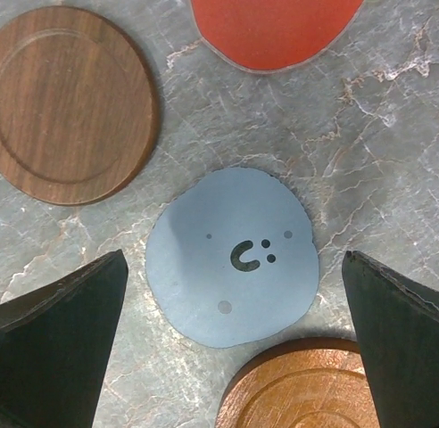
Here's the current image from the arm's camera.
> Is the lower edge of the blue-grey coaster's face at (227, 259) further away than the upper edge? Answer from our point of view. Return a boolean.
true
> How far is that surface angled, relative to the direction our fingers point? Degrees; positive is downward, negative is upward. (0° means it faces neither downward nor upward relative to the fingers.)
-41
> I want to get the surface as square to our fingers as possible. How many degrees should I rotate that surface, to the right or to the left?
turn it 9° to the right
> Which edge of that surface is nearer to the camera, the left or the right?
the right edge
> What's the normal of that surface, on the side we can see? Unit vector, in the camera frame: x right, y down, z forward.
(-0.16, 0.17, -0.97)
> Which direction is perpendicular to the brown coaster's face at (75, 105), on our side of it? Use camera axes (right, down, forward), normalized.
(-0.17, 0.16, -0.97)
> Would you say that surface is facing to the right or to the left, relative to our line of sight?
to the left
